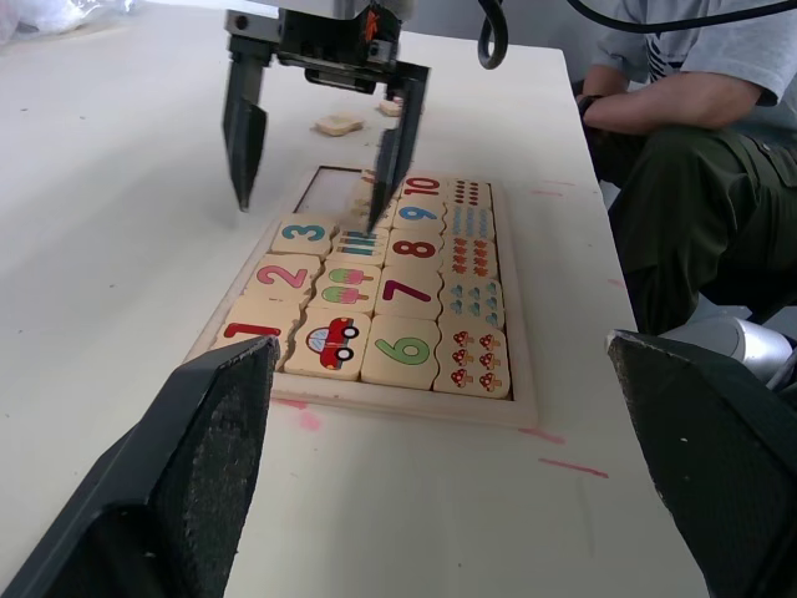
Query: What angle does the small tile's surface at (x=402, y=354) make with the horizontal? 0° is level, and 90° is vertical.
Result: 1°.
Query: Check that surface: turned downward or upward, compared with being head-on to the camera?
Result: Upward.
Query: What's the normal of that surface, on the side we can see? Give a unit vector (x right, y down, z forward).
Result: [0.08, -0.78, -0.62]
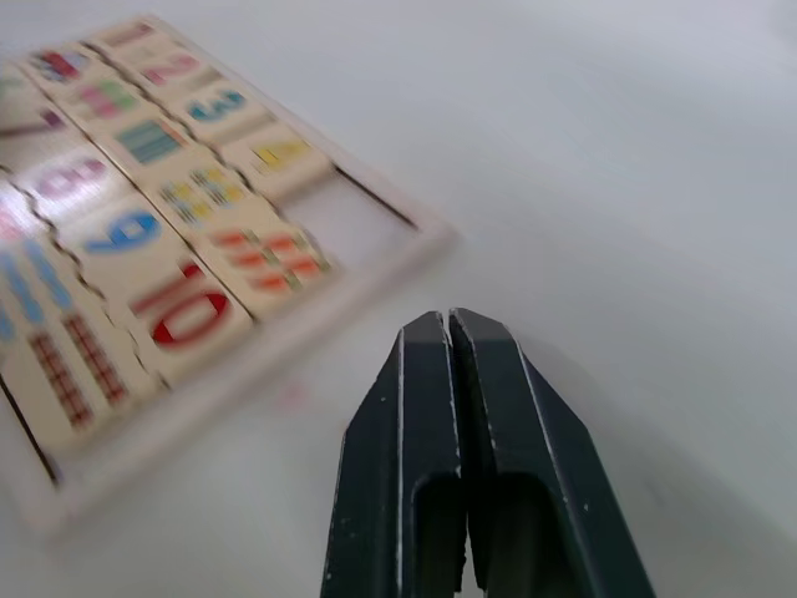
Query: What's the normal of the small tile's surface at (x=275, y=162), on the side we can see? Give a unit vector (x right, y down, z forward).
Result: [0.03, -0.59, -0.80]
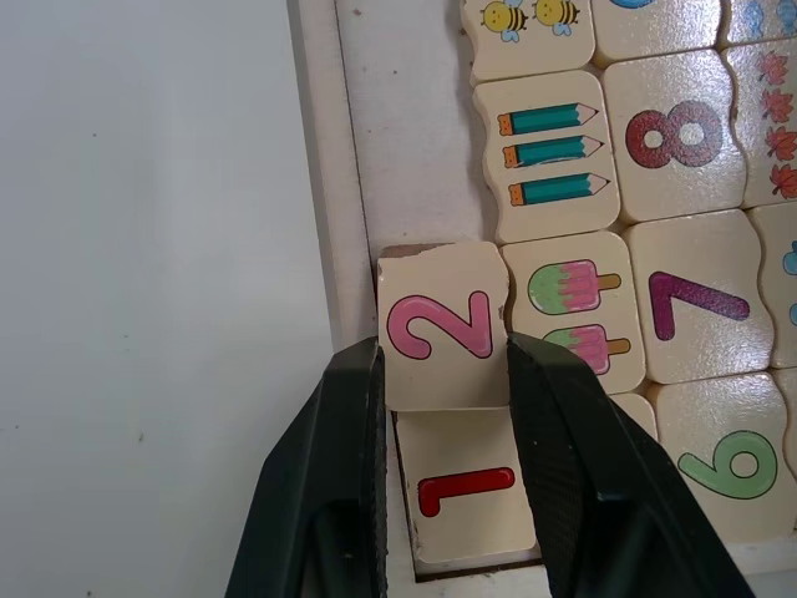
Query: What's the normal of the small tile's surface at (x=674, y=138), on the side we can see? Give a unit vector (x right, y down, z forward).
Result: [-0.03, 0.00, -1.00]
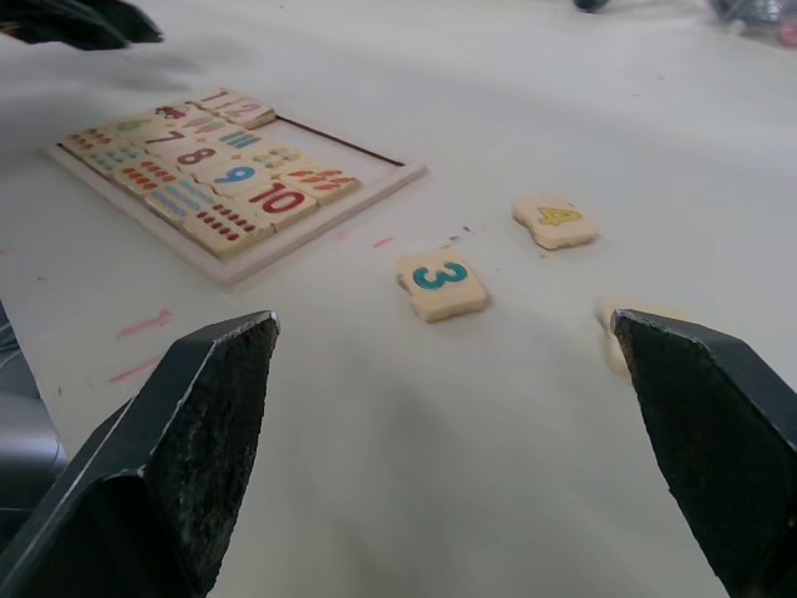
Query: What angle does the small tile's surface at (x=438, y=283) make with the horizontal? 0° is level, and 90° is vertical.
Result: 4°.
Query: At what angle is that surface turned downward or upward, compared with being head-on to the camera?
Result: 52° upward.
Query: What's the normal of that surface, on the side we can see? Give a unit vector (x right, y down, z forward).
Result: [-0.05, -0.77, -0.63]
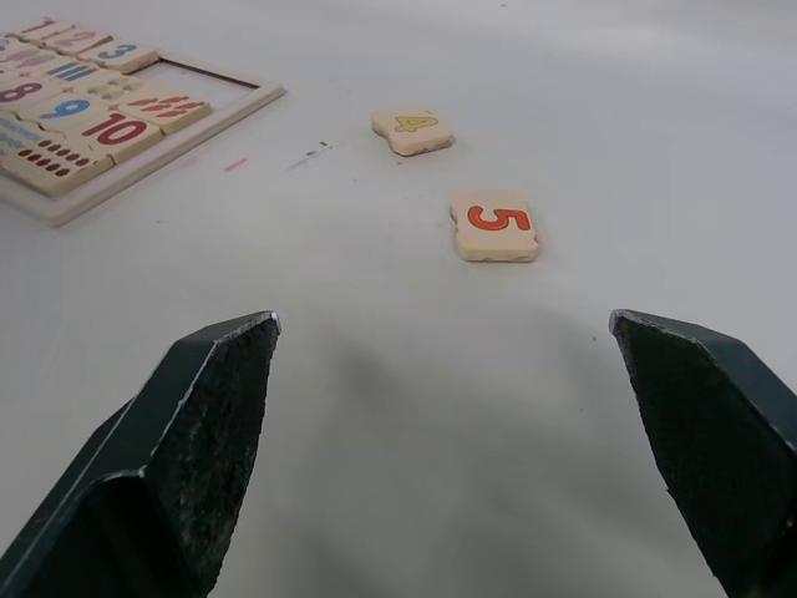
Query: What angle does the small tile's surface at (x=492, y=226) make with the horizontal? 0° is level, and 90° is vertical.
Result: 2°.
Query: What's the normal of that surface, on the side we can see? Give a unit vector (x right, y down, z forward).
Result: [-0.01, -0.70, -0.71]
